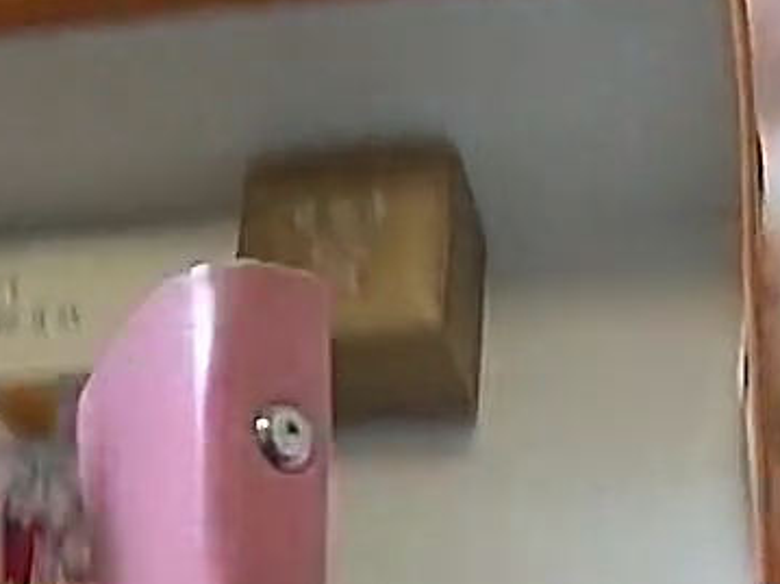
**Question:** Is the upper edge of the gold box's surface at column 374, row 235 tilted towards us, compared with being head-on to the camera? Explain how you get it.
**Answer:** Normal (right, down, forward): x=-0.22, y=-0.56, z=-0.80
Result: nope

